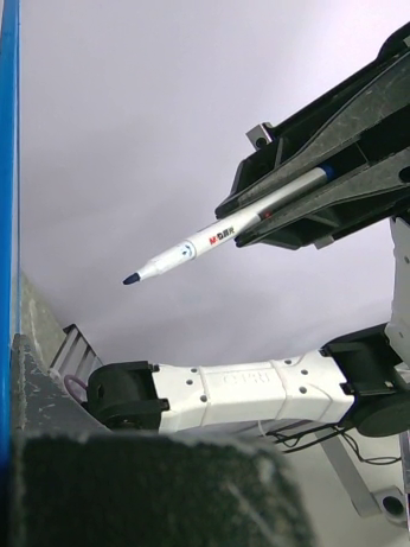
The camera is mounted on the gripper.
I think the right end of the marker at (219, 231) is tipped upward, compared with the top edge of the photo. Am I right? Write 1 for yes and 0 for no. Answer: 1
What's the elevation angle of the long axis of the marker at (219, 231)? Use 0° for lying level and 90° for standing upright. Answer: 50 degrees
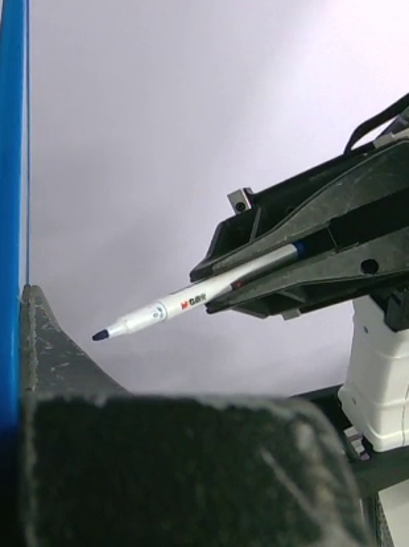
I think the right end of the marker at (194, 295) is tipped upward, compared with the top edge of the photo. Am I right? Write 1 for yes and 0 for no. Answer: 1
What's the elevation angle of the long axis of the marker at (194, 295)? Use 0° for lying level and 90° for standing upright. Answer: 53 degrees
